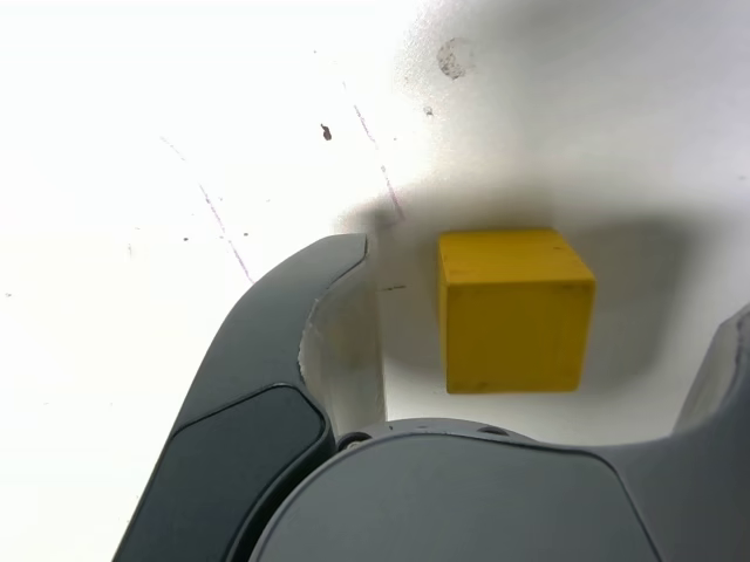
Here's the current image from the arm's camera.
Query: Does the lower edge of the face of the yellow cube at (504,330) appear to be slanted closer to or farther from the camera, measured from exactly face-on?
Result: farther from the camera
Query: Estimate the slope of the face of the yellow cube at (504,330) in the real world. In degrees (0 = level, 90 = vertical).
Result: 6 degrees
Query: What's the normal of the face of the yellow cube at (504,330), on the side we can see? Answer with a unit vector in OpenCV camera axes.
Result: [-0.05, 0.39, -0.92]
